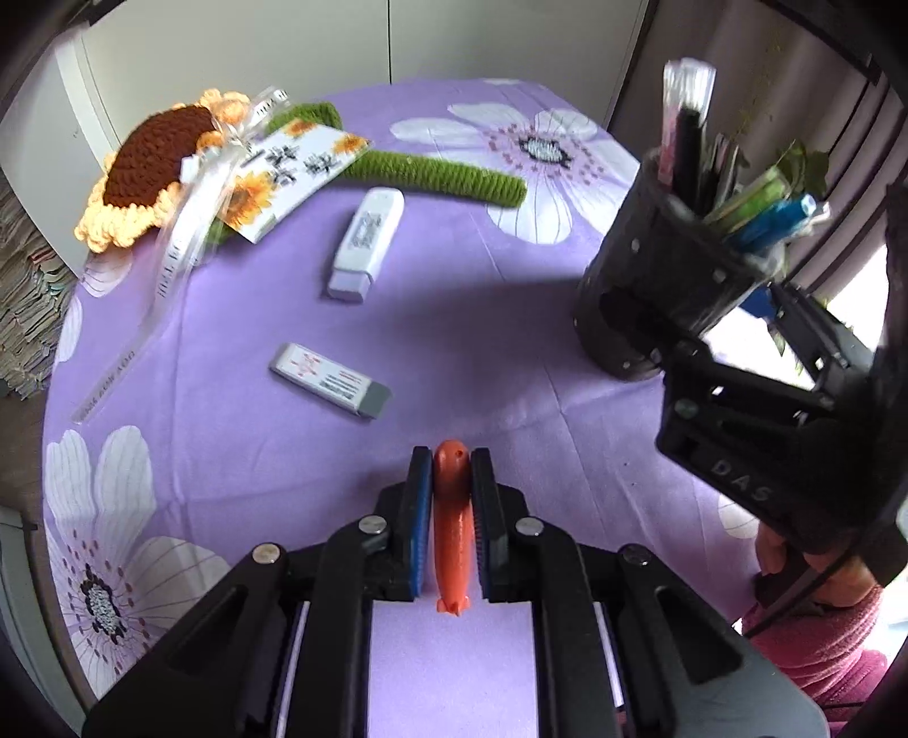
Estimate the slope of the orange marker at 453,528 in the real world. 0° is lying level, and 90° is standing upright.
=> 20°
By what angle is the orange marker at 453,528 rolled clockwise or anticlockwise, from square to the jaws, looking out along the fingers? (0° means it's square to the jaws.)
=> 0°
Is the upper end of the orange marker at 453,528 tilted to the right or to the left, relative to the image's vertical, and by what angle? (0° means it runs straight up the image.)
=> 0°
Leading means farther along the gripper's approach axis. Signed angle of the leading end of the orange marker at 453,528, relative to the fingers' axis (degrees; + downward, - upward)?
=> -71
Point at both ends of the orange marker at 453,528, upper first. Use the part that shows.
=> 452,440 and 453,615
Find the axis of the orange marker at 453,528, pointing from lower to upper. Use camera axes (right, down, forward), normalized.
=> (0.00, -1.00, 0.07)
